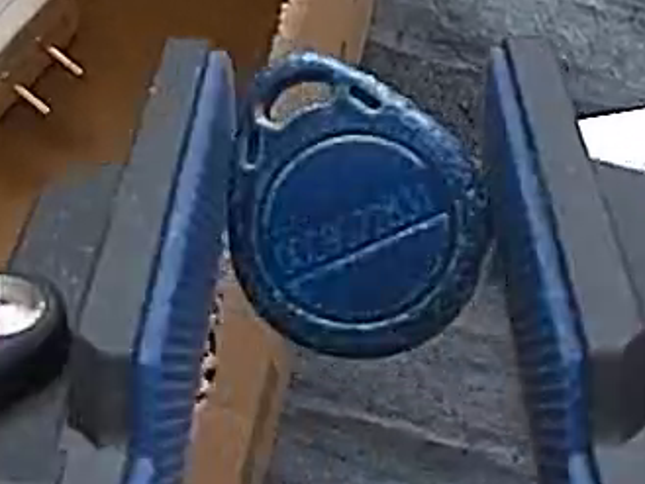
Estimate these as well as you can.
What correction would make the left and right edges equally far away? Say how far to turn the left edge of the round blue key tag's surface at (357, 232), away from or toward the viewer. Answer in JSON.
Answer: {"turn": "away", "degrees": 2}
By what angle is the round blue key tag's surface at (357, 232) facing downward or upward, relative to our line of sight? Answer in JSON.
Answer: {"direction": "down", "degrees": 9}
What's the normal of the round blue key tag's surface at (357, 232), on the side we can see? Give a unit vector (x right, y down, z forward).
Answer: [0.00, 0.17, -0.99]
